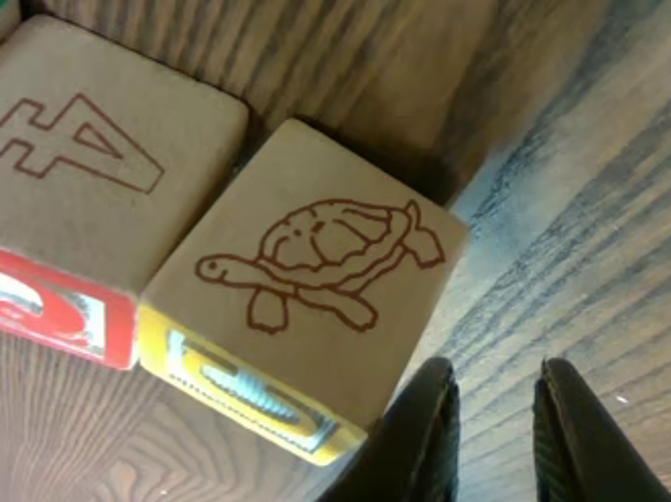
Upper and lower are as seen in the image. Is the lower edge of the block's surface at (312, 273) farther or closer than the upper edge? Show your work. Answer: Normal (right, down, forward): [0.19, -0.37, -0.91]
Result: closer
